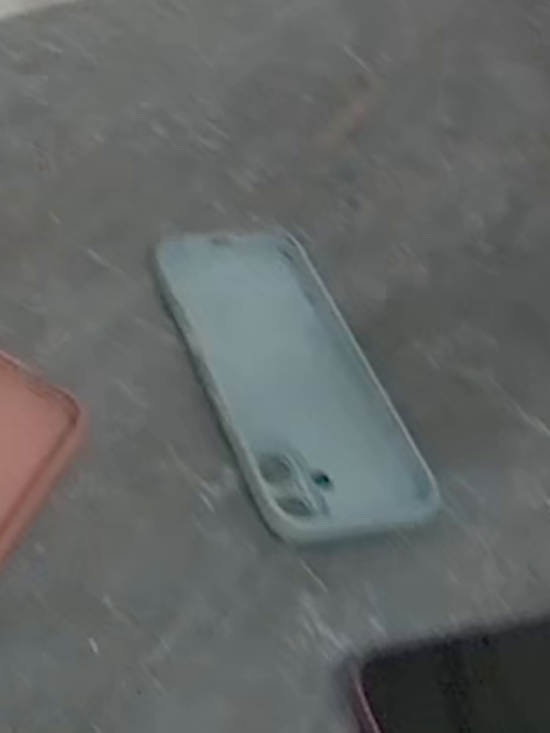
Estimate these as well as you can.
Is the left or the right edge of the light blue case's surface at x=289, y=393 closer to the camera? The left edge.
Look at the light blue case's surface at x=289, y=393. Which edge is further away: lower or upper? The upper edge.
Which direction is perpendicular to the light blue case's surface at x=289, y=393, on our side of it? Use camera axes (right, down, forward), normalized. (0.23, -0.68, -0.70)
